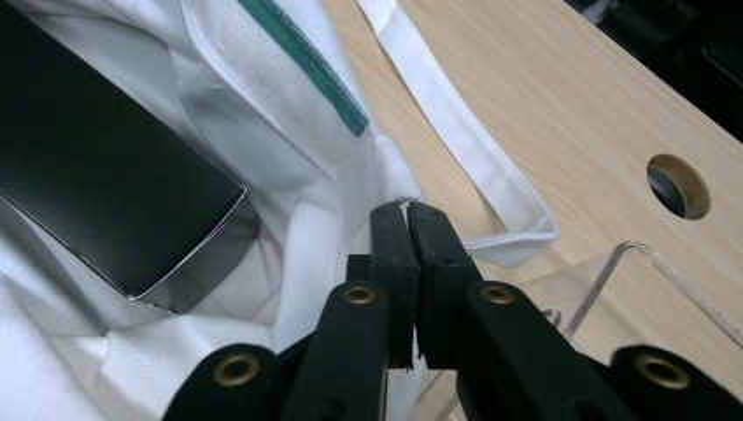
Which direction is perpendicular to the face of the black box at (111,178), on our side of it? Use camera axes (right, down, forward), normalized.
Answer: (0.20, -0.35, -0.92)
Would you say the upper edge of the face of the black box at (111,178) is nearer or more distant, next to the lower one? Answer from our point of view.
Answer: More distant.
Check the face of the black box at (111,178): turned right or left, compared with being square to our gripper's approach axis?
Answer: Right.
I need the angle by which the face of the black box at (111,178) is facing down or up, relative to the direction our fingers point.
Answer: 39° up.
